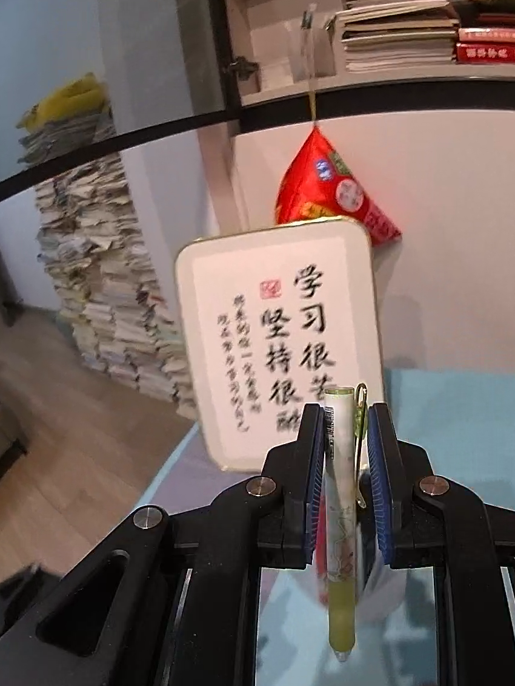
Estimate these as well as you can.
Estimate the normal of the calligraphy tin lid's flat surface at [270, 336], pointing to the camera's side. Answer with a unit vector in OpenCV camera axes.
[-0.30, 0.19, -0.93]

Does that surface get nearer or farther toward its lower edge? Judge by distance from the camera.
farther

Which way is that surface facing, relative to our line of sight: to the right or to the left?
to the left

